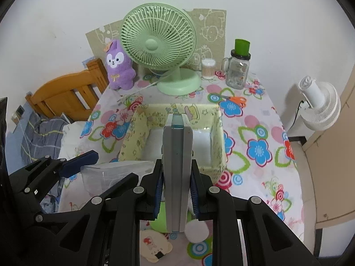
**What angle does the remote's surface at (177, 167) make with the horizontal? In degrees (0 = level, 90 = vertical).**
51 deg

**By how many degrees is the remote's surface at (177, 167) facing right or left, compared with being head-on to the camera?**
0 deg

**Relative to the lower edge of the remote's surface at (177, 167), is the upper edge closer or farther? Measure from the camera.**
Closer

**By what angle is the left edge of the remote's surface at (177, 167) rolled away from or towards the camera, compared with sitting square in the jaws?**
1 deg away from the camera

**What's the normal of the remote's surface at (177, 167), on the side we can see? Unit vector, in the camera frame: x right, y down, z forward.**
x=-0.01, y=0.28, z=-0.96

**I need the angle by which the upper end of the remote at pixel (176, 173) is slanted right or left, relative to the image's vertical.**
1 deg right

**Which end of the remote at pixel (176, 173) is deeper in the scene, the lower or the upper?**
The lower end

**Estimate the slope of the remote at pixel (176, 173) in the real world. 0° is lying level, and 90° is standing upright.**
51 deg

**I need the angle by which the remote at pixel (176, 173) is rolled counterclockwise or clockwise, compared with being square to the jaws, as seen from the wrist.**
0 deg

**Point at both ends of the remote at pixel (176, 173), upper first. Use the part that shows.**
(177, 113) and (175, 232)

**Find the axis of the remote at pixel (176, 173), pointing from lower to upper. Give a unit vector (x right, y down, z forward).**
x=0.01, y=-0.96, z=-0.30

